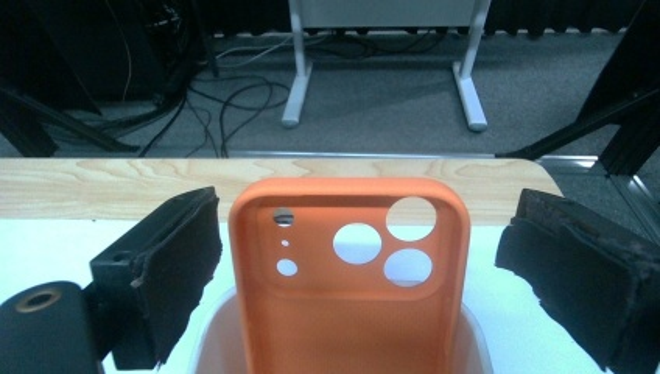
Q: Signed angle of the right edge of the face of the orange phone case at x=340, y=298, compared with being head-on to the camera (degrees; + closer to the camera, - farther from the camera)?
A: 1
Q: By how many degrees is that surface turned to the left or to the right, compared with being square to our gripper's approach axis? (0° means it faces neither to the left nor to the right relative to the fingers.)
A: 3 degrees to the left
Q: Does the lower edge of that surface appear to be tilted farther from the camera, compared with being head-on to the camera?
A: yes
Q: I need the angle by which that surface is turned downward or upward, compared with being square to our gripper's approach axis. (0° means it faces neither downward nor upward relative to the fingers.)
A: 0 degrees
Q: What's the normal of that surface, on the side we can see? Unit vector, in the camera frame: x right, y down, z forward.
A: x=-0.04, y=0.32, z=-0.95
